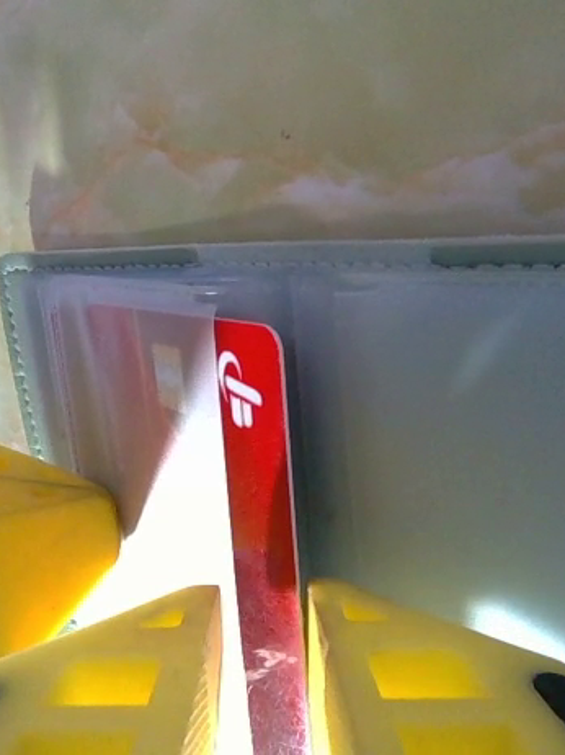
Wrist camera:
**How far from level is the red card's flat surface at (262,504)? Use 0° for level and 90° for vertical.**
3 deg

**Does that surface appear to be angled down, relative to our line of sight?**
yes

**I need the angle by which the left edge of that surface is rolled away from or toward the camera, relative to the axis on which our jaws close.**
40 deg away from the camera

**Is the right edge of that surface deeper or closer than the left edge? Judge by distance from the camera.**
closer

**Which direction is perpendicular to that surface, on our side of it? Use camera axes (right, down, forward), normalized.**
[-0.62, 0.24, -0.75]

